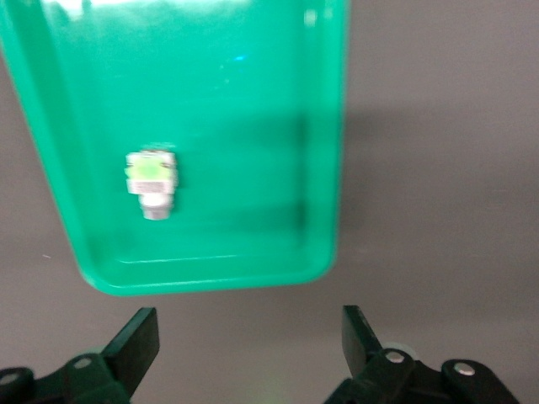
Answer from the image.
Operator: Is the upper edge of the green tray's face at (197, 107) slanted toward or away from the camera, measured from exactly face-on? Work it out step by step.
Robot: Normal (right, down, forward): (0.06, 0.41, -0.91)
Result: Toward
